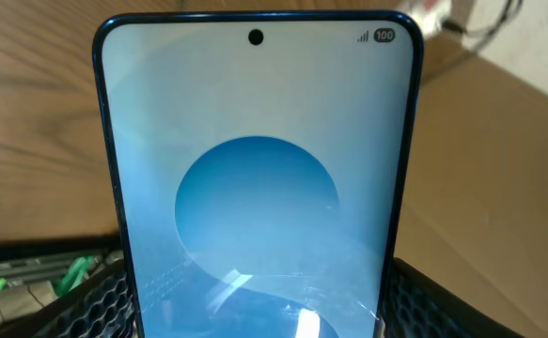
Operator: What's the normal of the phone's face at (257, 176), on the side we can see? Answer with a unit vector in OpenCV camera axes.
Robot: (0.05, 0.28, -0.96)
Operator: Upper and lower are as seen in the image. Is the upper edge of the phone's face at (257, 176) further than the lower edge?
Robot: No
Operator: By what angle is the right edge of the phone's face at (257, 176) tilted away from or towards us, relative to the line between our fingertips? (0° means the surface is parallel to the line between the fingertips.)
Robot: Towards us by 1 degree
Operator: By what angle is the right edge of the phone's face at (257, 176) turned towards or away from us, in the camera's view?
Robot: 0 degrees
